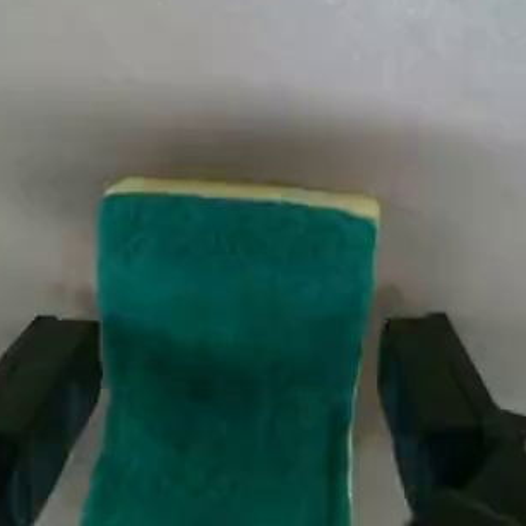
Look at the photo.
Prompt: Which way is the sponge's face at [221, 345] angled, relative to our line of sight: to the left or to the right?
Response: To the left.

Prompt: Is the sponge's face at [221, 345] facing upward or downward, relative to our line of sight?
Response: Downward.

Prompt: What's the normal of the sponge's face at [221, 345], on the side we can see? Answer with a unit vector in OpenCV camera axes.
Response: (-0.08, 0.24, -0.97)

